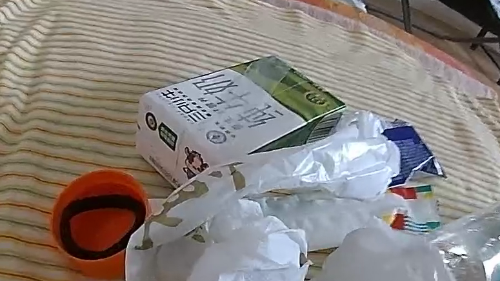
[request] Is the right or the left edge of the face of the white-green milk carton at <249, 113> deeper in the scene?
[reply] The right edge.
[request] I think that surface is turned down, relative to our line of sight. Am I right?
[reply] No.
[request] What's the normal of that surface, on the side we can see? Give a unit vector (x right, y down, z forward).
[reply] [0.24, -0.75, -0.62]
